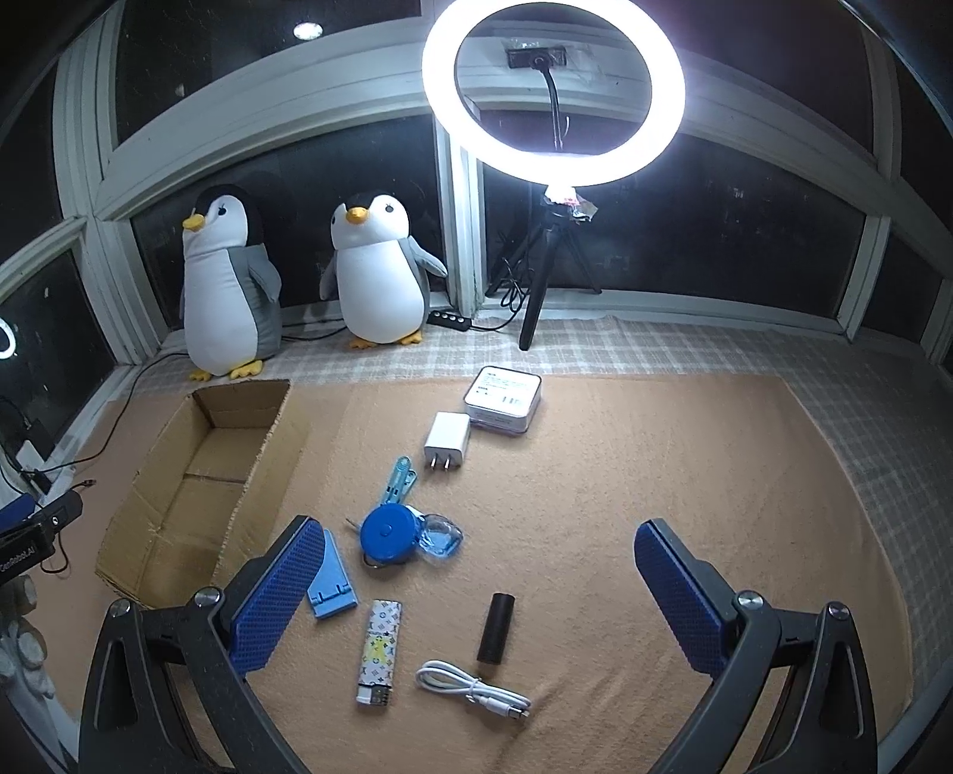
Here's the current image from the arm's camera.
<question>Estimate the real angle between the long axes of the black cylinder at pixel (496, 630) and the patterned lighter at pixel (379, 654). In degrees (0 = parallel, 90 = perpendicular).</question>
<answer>12°</answer>
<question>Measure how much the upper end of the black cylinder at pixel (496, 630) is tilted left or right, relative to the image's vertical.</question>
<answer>Right by 14°</answer>
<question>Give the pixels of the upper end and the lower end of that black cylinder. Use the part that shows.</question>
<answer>(505, 593) and (486, 667)</answer>
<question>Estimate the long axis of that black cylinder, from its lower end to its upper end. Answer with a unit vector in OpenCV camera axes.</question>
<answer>[0.25, -0.68, 0.69]</answer>
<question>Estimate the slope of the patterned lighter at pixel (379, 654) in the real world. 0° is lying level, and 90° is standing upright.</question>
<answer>1°</answer>
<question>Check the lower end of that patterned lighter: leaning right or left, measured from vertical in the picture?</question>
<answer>Left</answer>
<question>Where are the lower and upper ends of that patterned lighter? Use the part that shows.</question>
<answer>(372, 707) and (388, 599)</answer>
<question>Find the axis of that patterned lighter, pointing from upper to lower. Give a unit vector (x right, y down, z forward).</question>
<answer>[-0.06, 0.64, -0.76]</answer>
